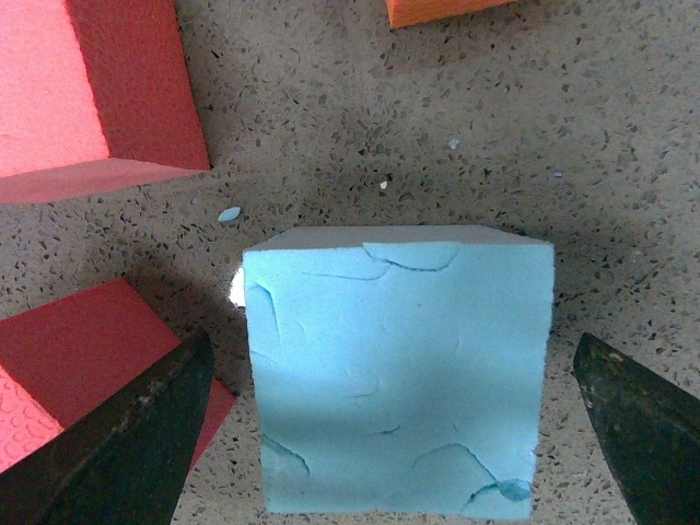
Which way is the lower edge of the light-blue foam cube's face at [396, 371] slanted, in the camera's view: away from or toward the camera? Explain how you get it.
Normal (right, down, forward): (-0.03, 0.14, -0.99)
Result: away

